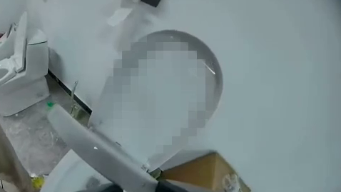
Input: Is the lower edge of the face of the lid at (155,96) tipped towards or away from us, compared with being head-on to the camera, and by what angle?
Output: 15° away from us
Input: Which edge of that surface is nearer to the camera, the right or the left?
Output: the right edge
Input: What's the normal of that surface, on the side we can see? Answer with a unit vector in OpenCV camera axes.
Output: x=-0.10, y=0.24, z=-0.97
